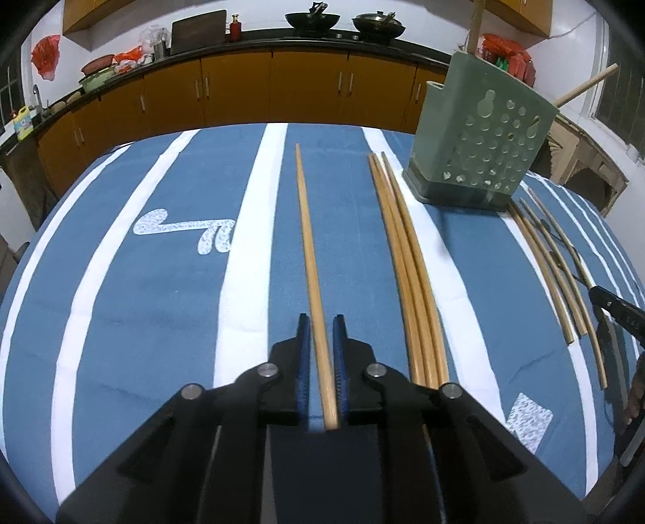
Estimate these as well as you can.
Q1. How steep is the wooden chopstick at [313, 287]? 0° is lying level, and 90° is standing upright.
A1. 1 deg

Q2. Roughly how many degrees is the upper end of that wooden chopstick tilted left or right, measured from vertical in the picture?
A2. 7 deg left

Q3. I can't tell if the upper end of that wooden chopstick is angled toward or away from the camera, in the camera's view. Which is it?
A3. away from the camera

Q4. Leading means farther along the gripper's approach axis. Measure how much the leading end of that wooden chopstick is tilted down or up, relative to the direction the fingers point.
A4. 35 deg up

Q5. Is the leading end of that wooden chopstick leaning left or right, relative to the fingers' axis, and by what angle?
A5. 8 deg left

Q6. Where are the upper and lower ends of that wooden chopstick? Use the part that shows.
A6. [297, 144] and [332, 429]

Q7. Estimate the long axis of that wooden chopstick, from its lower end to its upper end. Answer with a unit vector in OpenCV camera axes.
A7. (-0.12, -0.77, 0.63)

